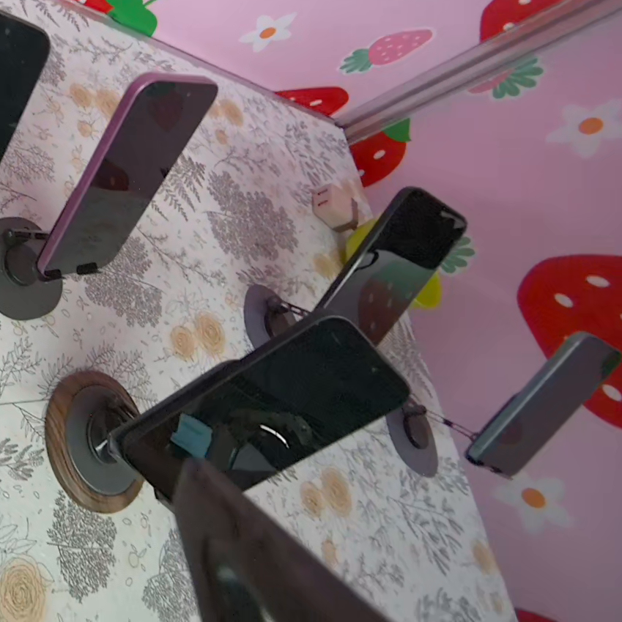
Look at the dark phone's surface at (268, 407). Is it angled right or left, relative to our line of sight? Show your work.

Normal (right, down, forward): [0.39, 0.49, -0.78]
Result: right

